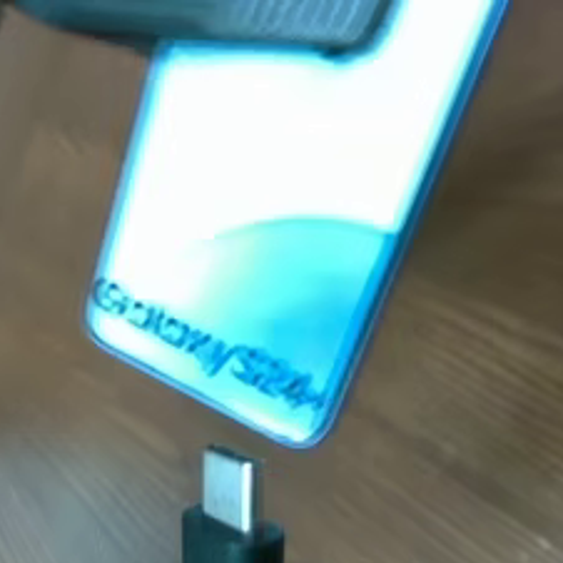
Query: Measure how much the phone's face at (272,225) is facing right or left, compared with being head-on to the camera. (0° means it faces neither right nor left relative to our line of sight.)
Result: 26 deg left
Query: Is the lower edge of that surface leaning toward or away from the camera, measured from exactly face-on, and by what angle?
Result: 5 deg toward
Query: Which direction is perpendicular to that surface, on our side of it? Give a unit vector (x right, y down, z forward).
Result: (-0.43, -0.02, -0.90)
